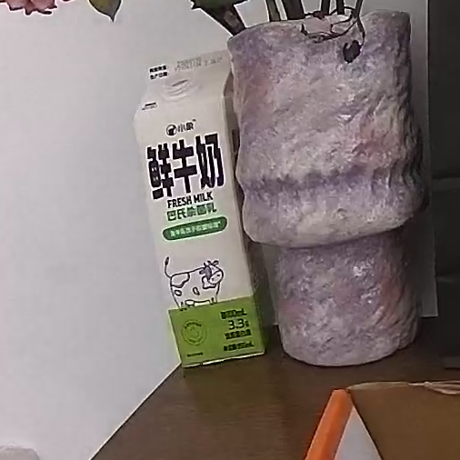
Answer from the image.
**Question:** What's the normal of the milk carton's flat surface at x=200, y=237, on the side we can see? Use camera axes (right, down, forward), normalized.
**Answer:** x=-0.22, y=0.21, z=-0.95

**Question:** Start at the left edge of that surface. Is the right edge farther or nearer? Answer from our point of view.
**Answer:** Nearer.

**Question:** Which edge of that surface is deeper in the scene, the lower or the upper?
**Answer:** The lower edge.

